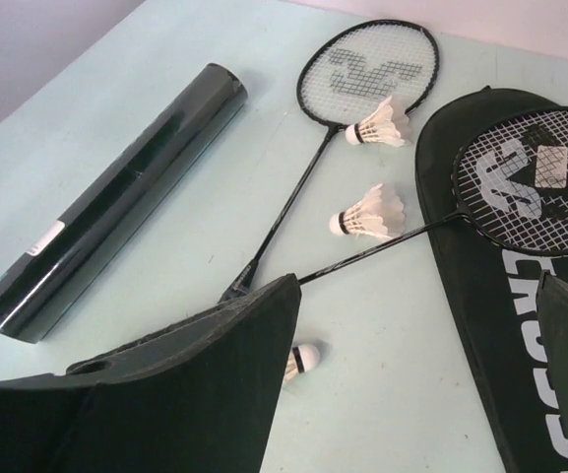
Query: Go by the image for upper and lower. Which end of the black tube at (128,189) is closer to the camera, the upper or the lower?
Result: The lower end.
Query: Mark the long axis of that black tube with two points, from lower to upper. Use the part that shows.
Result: (1,332) and (231,73)
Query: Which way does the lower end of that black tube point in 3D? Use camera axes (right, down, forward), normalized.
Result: x=-0.51, y=0.82, z=-0.26
